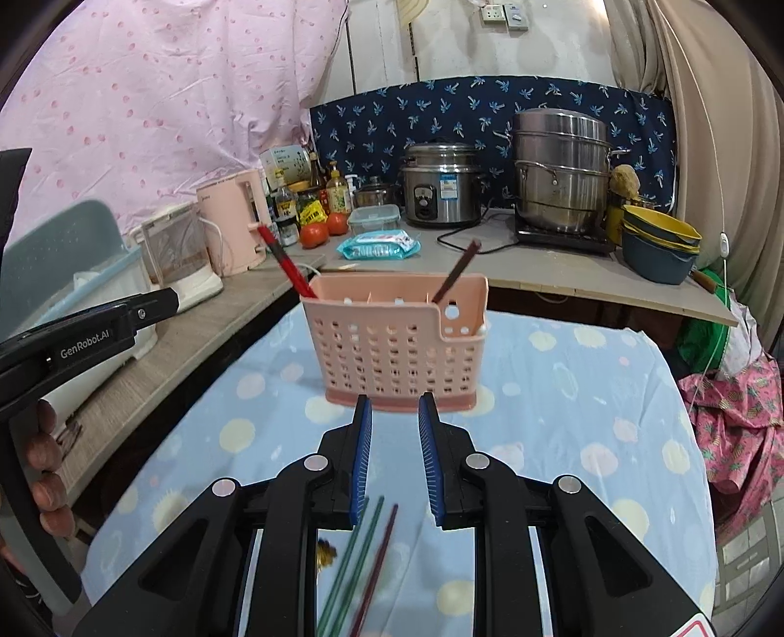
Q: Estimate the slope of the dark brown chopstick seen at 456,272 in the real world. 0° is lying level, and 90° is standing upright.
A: 60°
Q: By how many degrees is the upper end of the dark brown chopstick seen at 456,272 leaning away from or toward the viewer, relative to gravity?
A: toward by 12°
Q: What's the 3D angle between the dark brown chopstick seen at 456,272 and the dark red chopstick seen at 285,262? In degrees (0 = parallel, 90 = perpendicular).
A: 47°
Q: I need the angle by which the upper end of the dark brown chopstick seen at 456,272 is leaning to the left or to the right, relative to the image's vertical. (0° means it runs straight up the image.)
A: right by 35°
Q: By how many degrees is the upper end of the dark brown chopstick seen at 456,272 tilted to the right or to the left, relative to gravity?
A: right by 29°
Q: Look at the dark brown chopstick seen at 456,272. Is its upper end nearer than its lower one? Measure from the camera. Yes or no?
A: yes
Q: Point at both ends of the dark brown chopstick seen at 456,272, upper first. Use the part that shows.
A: 478,240 and 434,303
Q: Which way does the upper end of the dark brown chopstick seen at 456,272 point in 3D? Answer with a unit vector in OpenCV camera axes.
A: (0.36, -0.60, -0.72)
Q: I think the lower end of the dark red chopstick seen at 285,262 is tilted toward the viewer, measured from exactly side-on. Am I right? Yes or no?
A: no
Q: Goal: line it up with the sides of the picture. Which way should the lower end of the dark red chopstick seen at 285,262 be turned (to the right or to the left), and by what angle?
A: turn it left by 34°
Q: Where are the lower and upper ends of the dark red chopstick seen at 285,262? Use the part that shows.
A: 312,301 and 260,224
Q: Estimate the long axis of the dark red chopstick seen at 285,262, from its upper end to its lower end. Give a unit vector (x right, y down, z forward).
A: (0.41, 0.73, 0.55)
